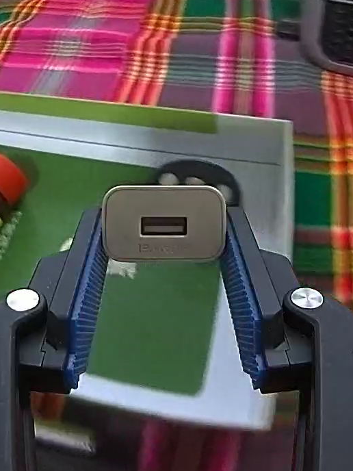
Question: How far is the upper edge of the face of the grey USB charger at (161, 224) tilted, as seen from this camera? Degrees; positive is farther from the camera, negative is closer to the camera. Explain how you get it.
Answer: Normal (right, down, forward): [0.01, 0.16, -0.99]
Result: -8

